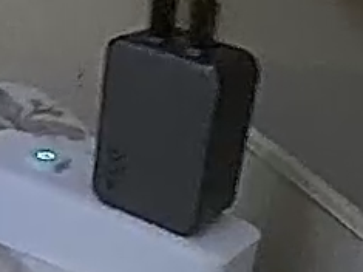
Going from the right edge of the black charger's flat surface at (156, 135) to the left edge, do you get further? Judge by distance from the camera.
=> Yes.
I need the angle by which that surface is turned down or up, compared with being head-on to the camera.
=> Down by 17°.
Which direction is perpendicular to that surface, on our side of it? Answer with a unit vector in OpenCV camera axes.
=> (-0.34, 0.28, -0.90)
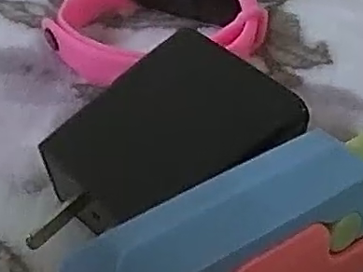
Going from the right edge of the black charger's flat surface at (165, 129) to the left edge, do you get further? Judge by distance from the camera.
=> Yes.
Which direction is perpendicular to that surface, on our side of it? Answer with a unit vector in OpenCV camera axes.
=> (-0.09, -0.59, -0.80)
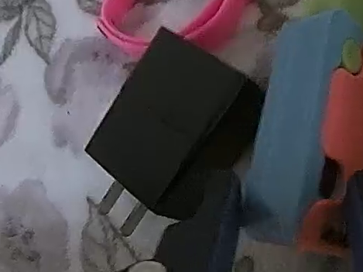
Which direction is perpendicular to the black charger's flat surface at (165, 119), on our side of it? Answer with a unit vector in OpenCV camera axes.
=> (-0.51, -0.23, -0.82)
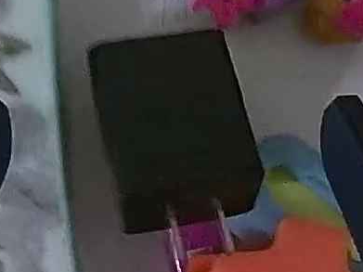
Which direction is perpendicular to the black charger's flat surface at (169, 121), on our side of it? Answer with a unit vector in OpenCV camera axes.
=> (0.04, -0.49, -0.87)
